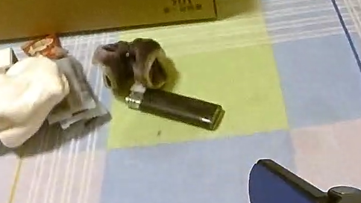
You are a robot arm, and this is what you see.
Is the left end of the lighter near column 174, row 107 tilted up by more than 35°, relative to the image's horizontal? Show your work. Ends: left column 126, row 94; right column 221, row 119
Result: no
